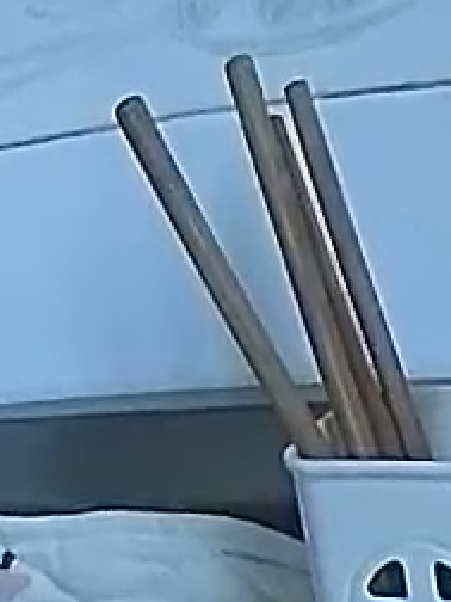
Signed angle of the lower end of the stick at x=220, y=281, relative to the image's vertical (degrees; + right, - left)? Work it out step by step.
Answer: Ends: lower x=321, y=461; upper x=124, y=99
Result: 29
